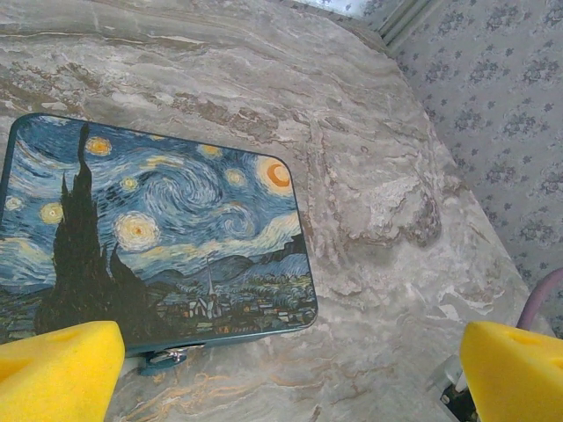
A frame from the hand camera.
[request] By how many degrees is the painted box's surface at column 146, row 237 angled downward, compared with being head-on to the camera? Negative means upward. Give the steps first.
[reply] Normal (right, down, forward): x=0.52, y=-0.41, z=-0.75
Result: -21
